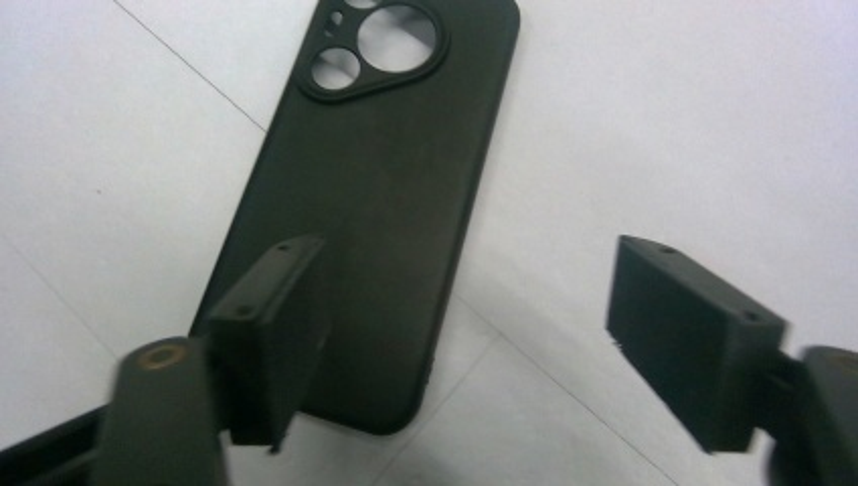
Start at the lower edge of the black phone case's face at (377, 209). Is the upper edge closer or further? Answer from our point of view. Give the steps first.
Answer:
Normal (right, down, forward): [-0.02, -0.21, -0.98]
Result: further
